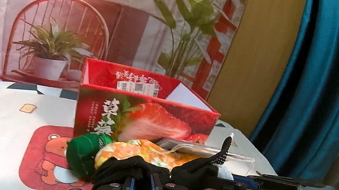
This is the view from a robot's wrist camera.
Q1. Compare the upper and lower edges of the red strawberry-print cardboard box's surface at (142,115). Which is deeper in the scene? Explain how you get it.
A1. Normal (right, down, forward): [0.35, 0.39, -0.85]
Result: lower

